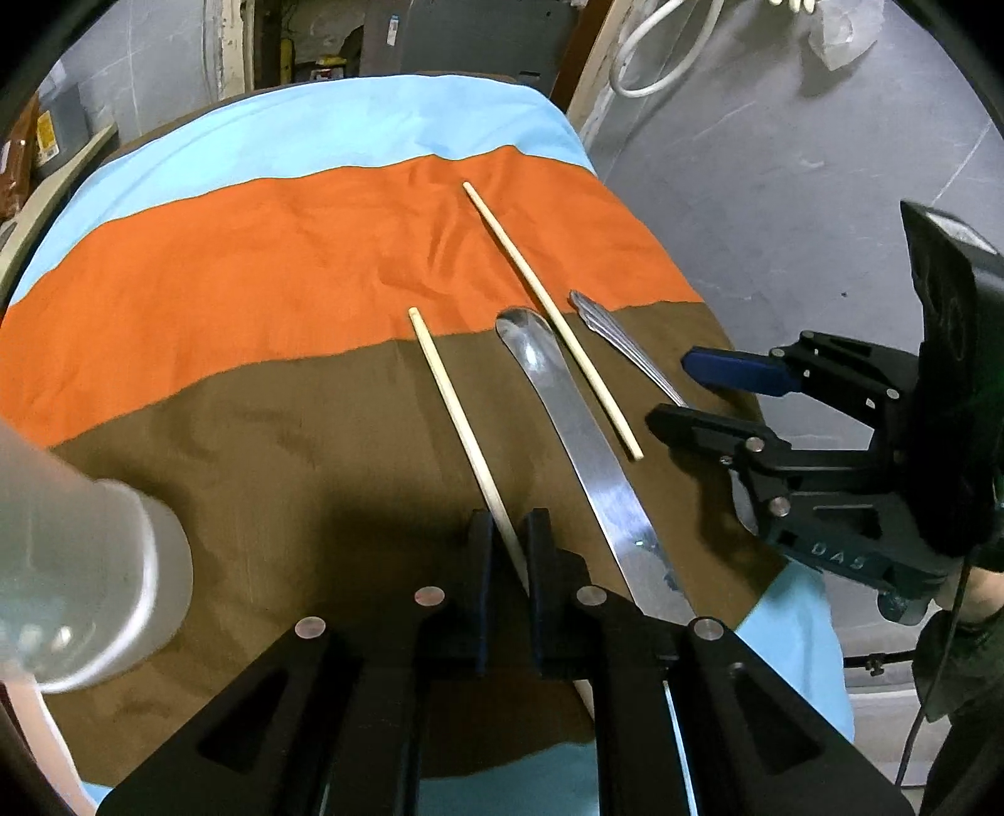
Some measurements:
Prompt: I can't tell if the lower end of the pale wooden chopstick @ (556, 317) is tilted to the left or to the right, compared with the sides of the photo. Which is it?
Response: right

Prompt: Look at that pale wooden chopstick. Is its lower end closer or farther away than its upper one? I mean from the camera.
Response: closer

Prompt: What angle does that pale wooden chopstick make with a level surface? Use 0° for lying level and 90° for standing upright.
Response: 0 deg

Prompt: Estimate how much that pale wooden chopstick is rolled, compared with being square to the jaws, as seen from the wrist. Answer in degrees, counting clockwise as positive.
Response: -29

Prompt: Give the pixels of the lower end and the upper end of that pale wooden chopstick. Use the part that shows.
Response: (639, 459) and (463, 182)

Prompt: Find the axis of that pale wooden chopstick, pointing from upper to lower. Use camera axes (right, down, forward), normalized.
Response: (0.41, 0.84, -0.34)

